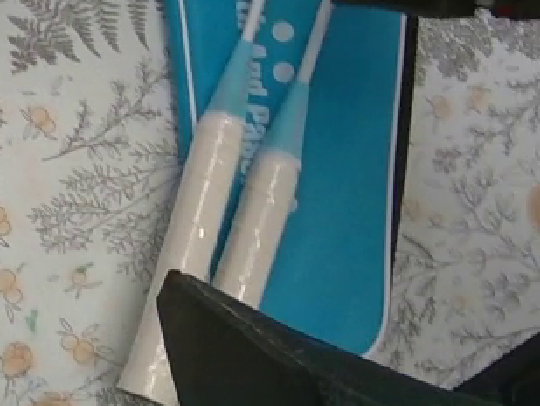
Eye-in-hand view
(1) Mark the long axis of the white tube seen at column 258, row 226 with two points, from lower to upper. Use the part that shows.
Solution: column 235, row 300 and column 282, row 151
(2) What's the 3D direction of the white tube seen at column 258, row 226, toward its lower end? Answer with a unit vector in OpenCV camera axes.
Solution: x=-0.27, y=0.93, z=-0.23
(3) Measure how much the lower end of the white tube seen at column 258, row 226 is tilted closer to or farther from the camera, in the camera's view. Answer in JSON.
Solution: {"direction": "closer", "degrees": 11}
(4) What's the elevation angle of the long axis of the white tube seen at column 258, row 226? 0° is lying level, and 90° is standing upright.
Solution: 1°
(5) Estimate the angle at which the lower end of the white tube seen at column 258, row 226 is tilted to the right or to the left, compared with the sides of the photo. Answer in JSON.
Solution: {"direction": "left", "degrees": 18}
